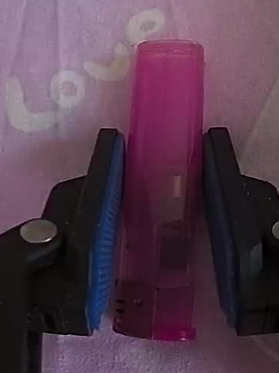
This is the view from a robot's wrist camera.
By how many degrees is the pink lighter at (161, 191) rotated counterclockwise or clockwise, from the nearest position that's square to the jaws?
7 degrees clockwise
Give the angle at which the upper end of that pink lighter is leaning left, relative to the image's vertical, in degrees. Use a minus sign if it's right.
-6
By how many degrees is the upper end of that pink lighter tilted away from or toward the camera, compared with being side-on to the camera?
3 degrees away
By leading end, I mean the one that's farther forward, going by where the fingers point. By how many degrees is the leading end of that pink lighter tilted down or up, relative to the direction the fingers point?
51 degrees up
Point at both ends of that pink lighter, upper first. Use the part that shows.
(176, 40) and (145, 339)
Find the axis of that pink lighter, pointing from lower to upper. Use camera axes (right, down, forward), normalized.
x=0.11, y=-0.99, z=0.06
